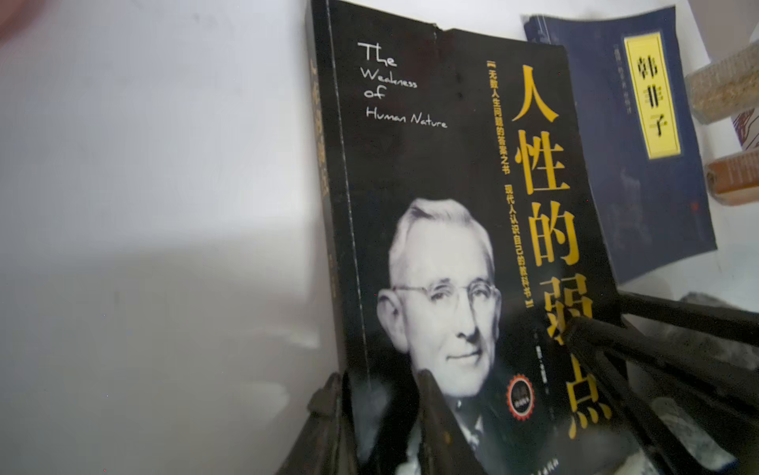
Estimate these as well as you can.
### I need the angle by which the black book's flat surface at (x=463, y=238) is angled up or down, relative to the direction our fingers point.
37 deg up.

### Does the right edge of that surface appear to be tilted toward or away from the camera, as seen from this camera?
Away.

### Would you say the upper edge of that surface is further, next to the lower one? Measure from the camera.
Yes.

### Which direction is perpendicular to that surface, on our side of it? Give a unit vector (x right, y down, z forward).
[0.37, -0.15, -0.92]

